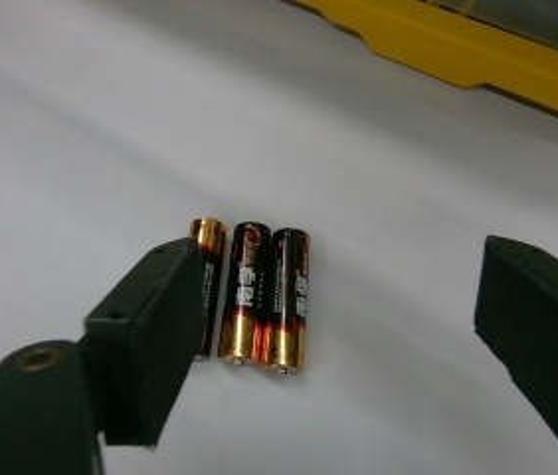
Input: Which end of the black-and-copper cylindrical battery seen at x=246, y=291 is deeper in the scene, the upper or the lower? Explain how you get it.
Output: Ends: lower x=237, y=363; upper x=254, y=222
Axis, upper to lower (right, down, forward): x=-0.09, y=0.91, z=-0.41
Result: Upper
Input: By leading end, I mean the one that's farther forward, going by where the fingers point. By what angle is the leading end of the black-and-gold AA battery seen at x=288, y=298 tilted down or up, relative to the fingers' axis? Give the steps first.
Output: Ends: upper x=294, y=228; lower x=282, y=371
Axis, lower to upper (right, down, forward): x=0.09, y=-0.92, z=0.38
Fingers: x=0.05, y=-0.30, z=0.95
Result: Up by 50°
